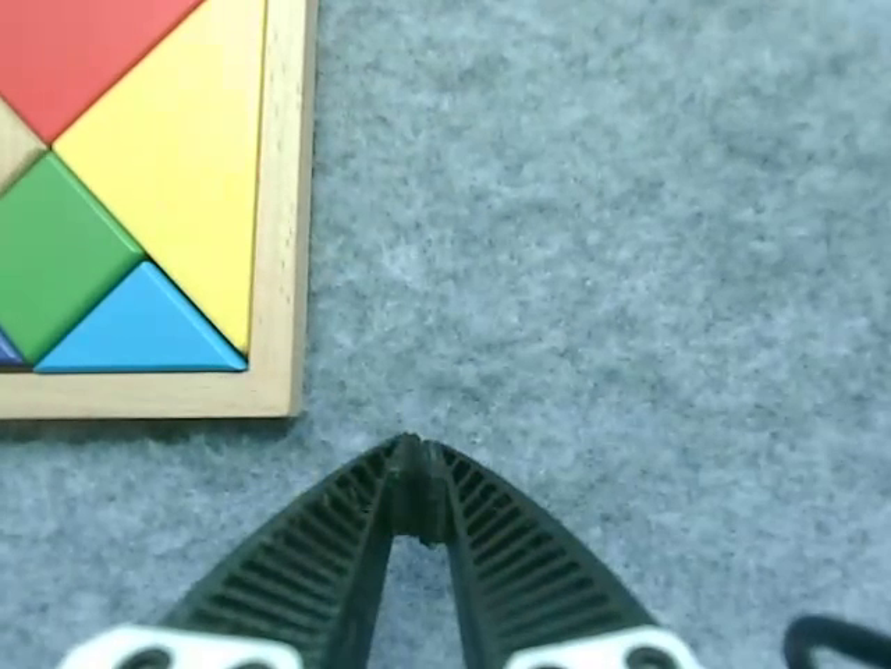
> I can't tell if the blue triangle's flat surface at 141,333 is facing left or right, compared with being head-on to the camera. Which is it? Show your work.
Normal (right, down, forward): (-0.11, -0.12, -0.99)
Result: left
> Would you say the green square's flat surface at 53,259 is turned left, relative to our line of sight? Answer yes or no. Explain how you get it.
Normal (right, down, forward): (-0.10, -0.13, -0.99)
Result: yes
